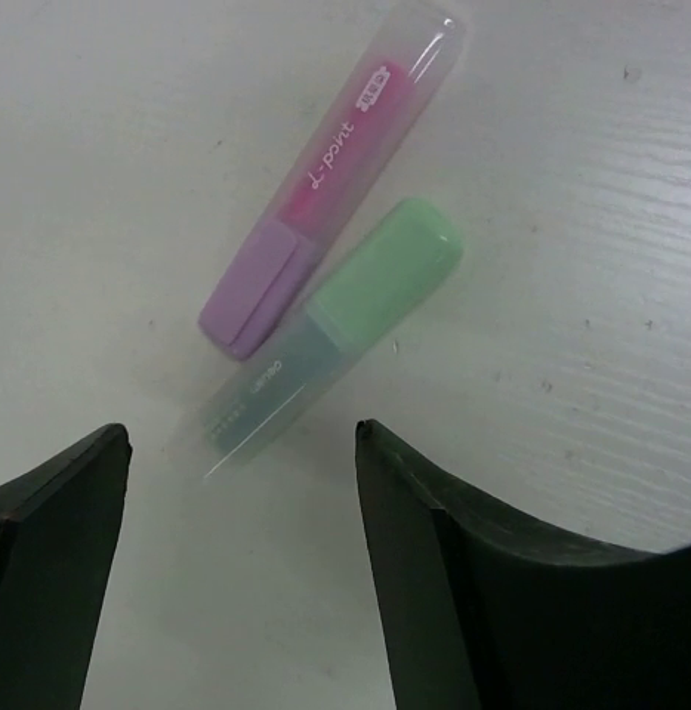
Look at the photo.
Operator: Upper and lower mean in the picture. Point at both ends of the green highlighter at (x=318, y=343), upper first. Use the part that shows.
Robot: (x=444, y=216) and (x=198, y=464)
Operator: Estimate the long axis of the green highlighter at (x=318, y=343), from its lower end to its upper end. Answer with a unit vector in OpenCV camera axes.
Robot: [0.67, -0.65, -0.35]
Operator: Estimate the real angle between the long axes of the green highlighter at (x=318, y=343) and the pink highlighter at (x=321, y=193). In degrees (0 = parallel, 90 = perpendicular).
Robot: 19°
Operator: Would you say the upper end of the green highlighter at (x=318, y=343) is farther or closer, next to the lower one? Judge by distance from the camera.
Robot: closer
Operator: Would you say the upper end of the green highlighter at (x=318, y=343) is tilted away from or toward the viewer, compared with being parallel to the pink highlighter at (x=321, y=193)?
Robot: toward the viewer
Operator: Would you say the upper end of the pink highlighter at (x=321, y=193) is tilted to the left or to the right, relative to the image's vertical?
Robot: to the right
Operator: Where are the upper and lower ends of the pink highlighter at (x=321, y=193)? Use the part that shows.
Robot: (x=441, y=10) and (x=220, y=347)
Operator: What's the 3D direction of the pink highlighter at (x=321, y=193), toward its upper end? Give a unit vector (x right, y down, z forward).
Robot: [0.57, -0.82, -0.09]
